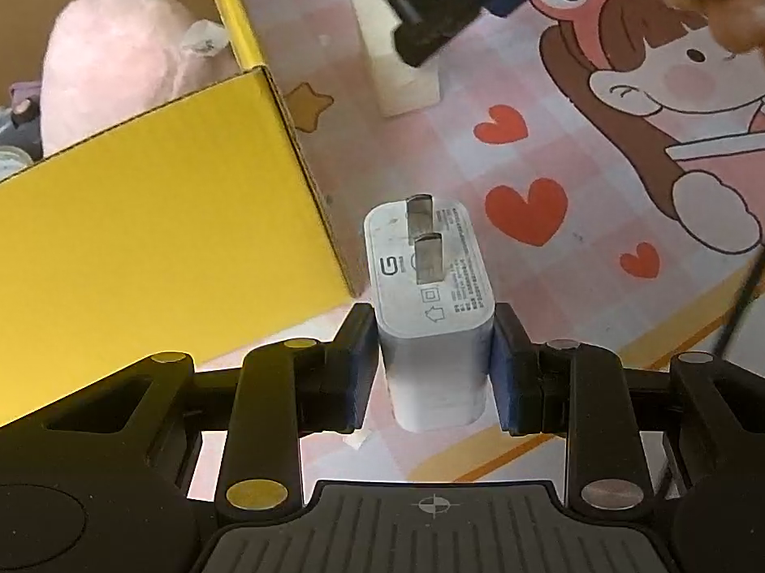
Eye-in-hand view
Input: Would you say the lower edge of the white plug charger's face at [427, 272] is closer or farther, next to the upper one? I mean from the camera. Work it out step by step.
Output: Normal (right, down, forward): (-0.10, -0.59, -0.80)
Result: closer
